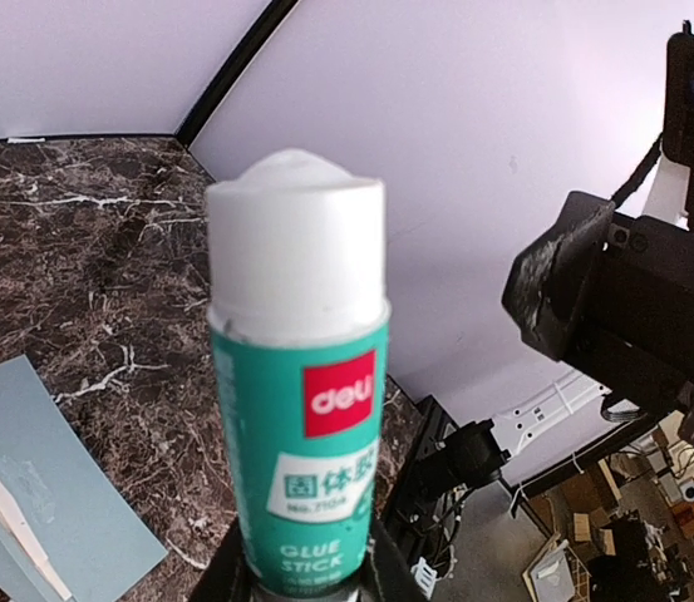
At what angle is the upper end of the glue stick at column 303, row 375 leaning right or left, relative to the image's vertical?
0°
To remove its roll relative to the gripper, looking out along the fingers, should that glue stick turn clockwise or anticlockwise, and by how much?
turn it 1° anticlockwise
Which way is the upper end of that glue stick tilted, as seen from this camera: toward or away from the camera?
toward the camera
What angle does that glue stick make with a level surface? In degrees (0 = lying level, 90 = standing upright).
46°
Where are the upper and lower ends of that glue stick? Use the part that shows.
column 302, row 149 and column 303, row 600
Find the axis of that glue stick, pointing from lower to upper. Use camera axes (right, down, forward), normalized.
(0.03, -0.96, -0.29)
